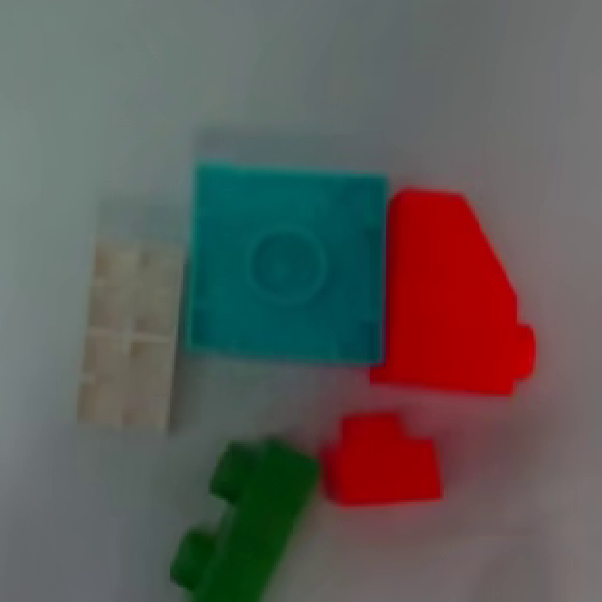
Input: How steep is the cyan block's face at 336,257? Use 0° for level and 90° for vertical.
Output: 2°
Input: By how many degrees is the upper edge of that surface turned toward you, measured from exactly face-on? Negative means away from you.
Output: -5
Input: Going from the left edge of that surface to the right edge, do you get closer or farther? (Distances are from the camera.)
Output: farther
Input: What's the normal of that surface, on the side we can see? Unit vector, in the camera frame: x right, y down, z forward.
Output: x=0.16, y=-0.05, z=-0.99
